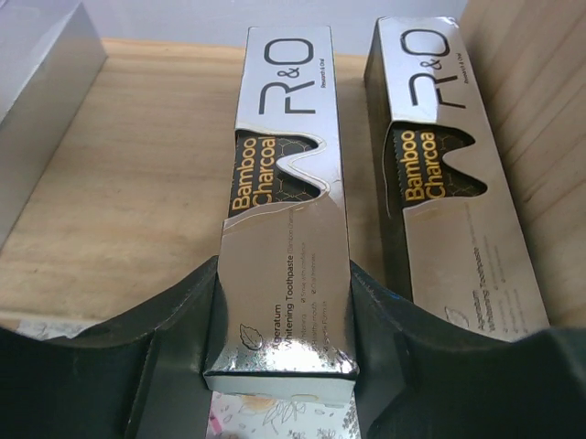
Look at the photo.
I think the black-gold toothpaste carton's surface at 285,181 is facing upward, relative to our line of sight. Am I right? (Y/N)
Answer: Y
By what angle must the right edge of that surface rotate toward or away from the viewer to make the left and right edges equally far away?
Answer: turn it 2° away from the viewer
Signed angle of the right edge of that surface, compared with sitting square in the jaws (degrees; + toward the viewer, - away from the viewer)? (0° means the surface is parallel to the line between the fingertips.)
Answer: 2
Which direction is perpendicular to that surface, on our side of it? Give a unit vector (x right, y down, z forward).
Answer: [-0.01, -0.53, -0.85]
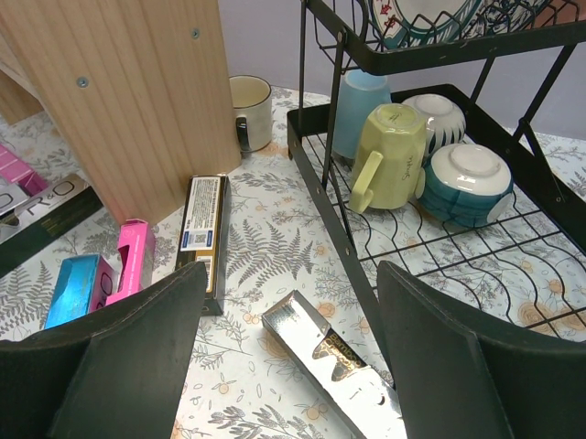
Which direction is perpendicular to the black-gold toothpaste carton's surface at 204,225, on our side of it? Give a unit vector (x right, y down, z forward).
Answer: [0.00, -0.64, -0.77]
